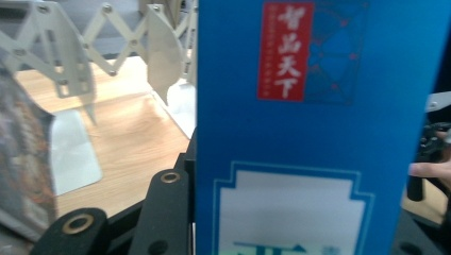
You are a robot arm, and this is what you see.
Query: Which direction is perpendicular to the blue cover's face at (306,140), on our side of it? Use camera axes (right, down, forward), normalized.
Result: [-0.15, 0.28, -0.95]
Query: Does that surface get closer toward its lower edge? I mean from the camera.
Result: no
